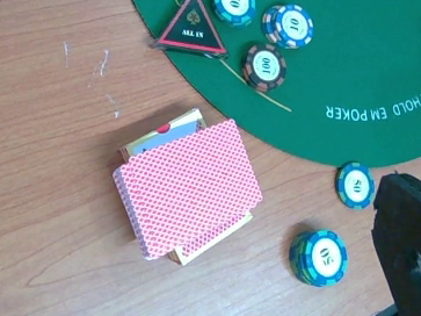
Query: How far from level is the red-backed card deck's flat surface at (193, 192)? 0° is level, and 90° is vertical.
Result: 1°.
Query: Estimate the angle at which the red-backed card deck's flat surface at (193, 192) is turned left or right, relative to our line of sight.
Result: 24° right.
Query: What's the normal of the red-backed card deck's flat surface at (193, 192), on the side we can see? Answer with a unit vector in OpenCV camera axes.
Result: [0.44, -0.05, -0.90]
